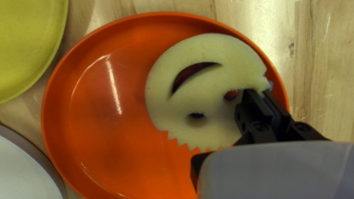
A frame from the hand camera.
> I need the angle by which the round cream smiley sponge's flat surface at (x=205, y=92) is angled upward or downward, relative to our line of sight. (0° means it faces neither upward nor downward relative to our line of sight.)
24° down
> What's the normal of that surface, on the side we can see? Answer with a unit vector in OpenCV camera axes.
x=-0.14, y=0.45, z=-0.88
